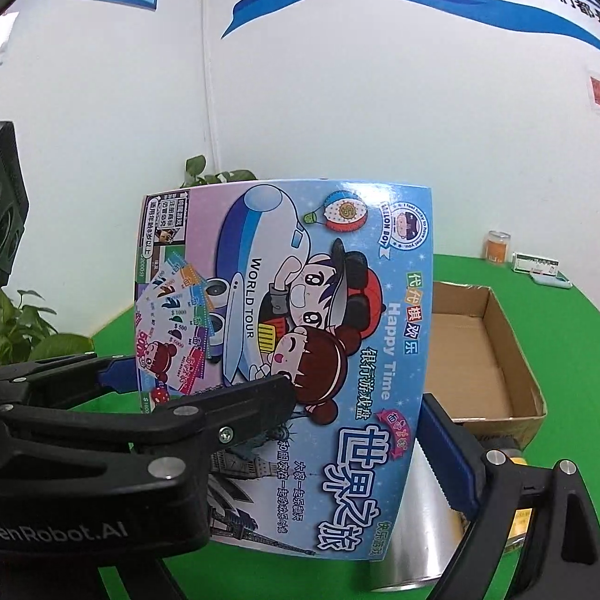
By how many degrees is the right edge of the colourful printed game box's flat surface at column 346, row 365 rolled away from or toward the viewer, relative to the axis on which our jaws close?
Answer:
Toward the viewer by 6°.
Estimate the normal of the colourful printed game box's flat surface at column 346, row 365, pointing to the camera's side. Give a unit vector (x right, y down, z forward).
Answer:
[-0.12, -0.10, -0.99]
